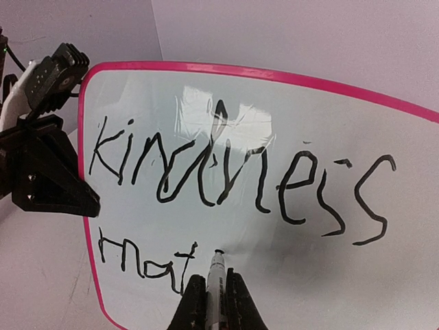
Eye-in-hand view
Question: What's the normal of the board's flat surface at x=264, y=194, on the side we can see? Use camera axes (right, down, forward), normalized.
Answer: (-0.28, 0.23, -0.93)

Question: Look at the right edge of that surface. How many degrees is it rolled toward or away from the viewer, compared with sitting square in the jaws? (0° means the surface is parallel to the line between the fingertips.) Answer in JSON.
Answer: {"direction": "toward", "degrees": 18}

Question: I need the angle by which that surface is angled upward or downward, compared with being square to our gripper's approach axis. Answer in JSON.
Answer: {"direction": "up", "degrees": 12}

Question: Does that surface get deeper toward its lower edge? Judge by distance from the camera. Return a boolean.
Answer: true

